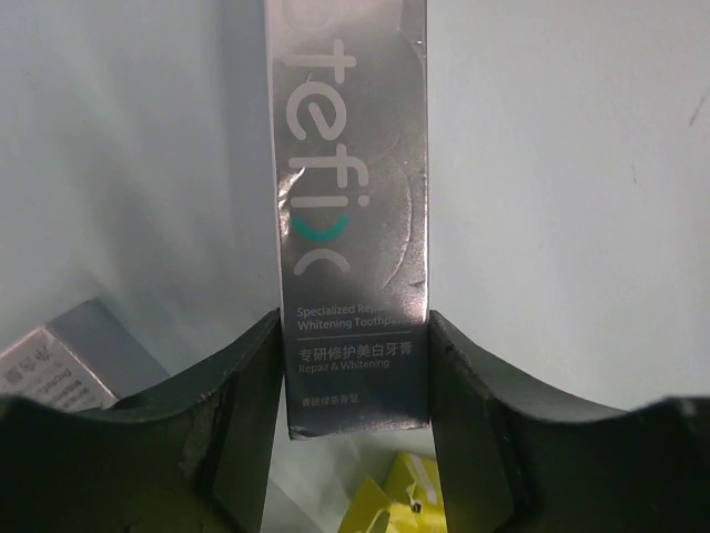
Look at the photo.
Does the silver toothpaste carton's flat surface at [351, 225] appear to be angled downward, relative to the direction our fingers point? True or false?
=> False.
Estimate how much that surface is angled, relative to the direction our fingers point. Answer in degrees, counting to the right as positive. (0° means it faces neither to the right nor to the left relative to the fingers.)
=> 8
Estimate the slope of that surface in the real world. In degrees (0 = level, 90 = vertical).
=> 8°.
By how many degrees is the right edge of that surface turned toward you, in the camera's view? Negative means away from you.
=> -4
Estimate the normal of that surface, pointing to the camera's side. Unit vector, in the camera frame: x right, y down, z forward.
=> [0.09, 0.10, -0.99]
